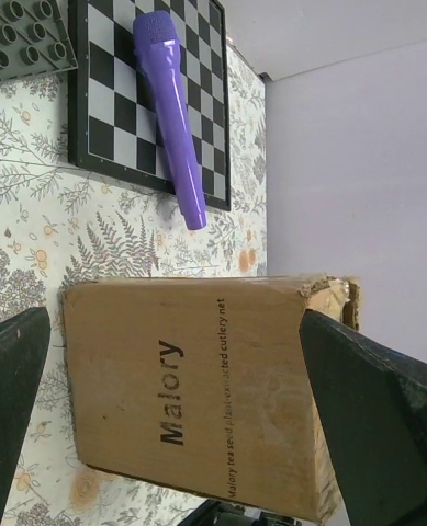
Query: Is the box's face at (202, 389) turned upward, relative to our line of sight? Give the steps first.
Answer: Normal (right, down, forward): (-0.44, 0.10, -0.89)
Result: nope
